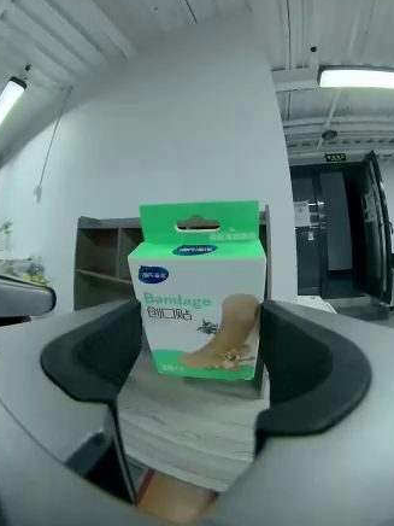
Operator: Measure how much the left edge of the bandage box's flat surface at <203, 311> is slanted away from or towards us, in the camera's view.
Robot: 4 degrees away from us.
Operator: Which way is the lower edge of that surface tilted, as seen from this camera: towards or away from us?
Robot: Away from us.
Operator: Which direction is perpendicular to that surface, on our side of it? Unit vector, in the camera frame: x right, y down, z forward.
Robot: [-0.08, 0.43, -0.90]
